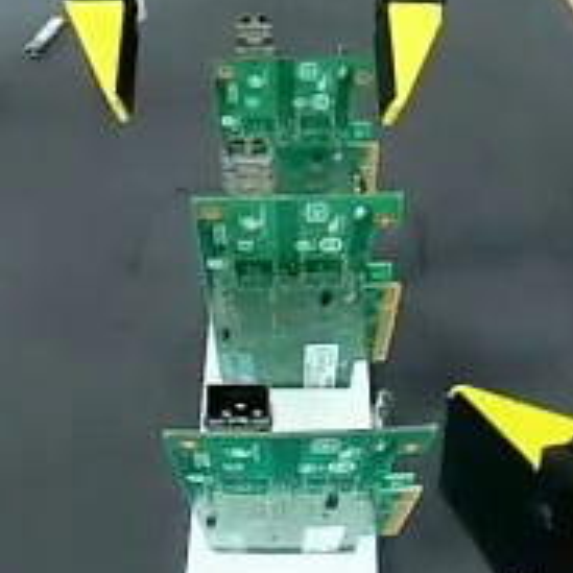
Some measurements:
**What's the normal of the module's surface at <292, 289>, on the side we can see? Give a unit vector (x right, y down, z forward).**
(0.01, 0.79, -0.61)

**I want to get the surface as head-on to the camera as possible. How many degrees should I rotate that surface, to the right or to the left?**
Turn it 2° to the left.

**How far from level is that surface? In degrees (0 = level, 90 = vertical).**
89°.

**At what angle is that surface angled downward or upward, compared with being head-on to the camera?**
53° downward.

